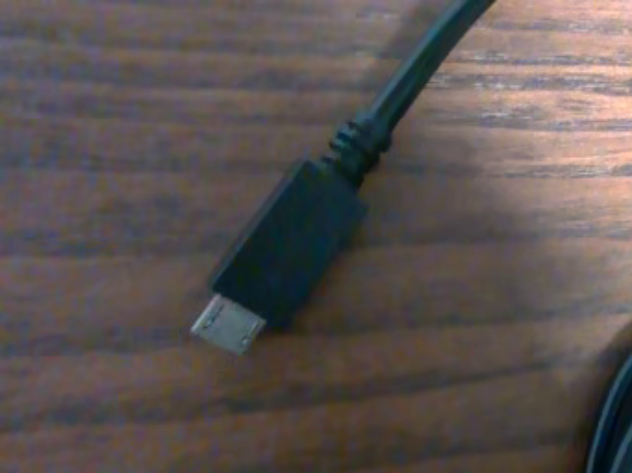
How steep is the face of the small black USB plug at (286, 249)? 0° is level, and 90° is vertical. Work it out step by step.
Normal (right, down, forward): [0.11, -0.05, -0.99]
Up: [-0.04, -0.20, -0.98]
Result: 12 degrees.

